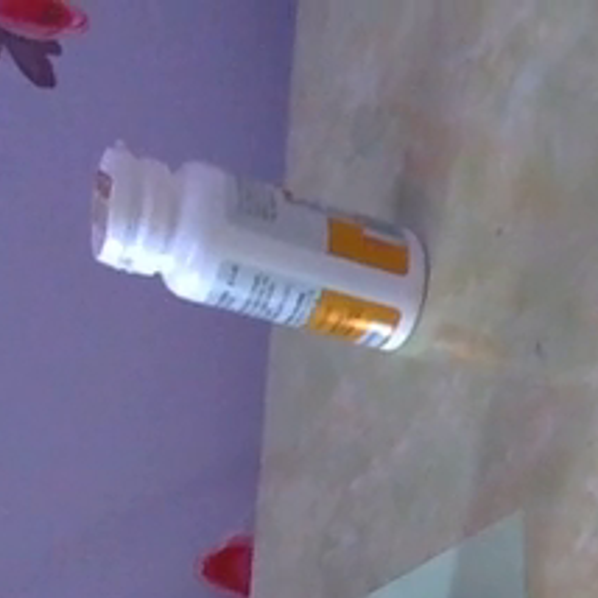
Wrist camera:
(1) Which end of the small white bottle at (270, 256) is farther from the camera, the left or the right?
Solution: The right end.
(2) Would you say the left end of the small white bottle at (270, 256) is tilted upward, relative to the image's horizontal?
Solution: Yes.
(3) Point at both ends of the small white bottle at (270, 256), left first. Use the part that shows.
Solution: (92, 203) and (422, 300)
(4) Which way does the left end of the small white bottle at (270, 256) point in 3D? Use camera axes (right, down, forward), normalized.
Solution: x=-0.95, y=-0.21, z=-0.24
